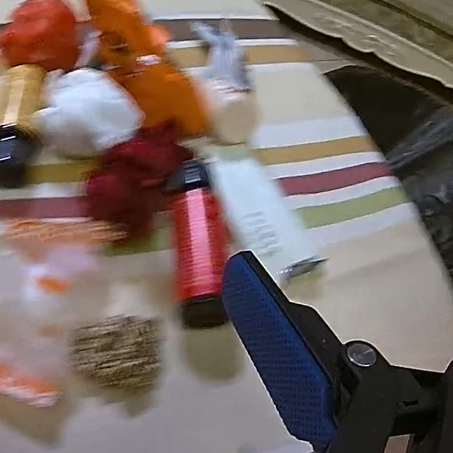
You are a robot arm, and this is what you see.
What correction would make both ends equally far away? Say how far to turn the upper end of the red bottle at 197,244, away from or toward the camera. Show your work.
Ends: upper 190,160; lower 201,328
Axis, lower to upper (right, down, forward): (-0.12, -0.84, 0.53)
Result: turn it toward the camera by 32 degrees
